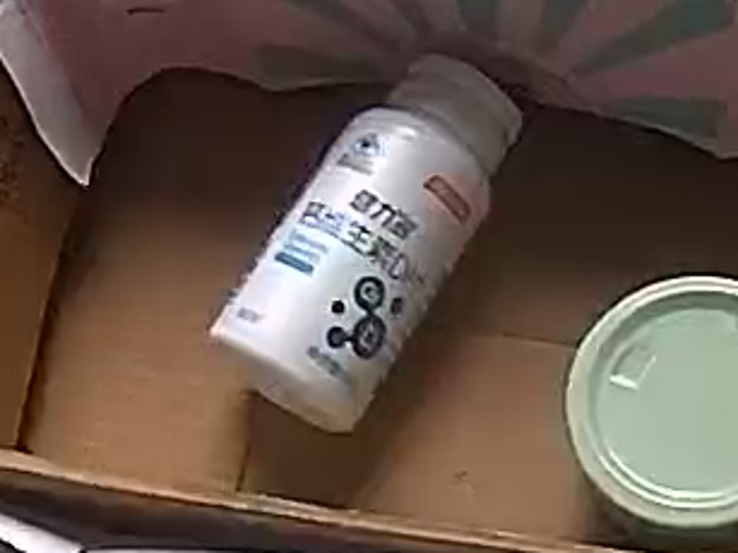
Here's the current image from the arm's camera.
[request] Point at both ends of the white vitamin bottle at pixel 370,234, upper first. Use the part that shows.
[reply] 474,68 and 272,403
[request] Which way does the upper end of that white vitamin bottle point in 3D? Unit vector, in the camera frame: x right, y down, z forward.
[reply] x=0.49, y=-0.82, z=0.28
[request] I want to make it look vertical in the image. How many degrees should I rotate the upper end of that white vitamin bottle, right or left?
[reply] Turn it left by 31 degrees
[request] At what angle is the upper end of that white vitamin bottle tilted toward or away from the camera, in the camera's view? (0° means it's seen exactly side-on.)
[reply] Away by 18 degrees
